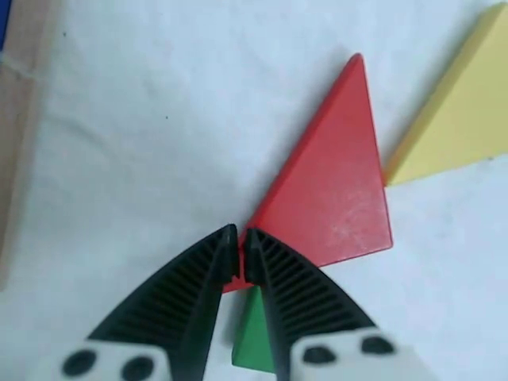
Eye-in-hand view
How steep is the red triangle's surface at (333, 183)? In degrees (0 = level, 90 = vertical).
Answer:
1 deg
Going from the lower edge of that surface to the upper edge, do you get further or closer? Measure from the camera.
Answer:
closer
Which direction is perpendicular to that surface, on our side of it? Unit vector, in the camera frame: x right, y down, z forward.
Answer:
(0.04, 0.25, -0.97)
